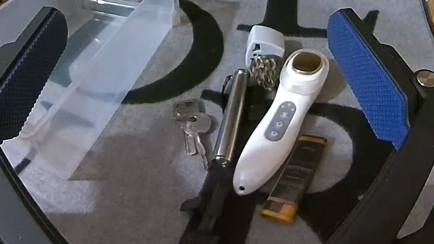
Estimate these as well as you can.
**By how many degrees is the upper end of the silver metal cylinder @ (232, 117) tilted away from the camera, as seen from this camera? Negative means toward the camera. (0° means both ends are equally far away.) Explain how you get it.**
Ends: upper (242, 68); lower (220, 164)
Axis, lower to upper (right, down, forward): [0.20, -0.82, 0.54]
Result: 35

